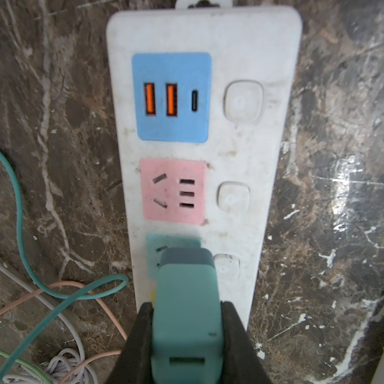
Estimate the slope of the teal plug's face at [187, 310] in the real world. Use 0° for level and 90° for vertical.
88 deg
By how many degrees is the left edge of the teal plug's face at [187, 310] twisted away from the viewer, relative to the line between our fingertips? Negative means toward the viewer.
-1
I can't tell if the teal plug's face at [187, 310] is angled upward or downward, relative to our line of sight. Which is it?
Up
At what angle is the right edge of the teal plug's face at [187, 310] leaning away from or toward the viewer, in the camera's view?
1 deg away
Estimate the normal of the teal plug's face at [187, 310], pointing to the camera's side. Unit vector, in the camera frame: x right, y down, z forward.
(0.03, -0.89, -0.45)
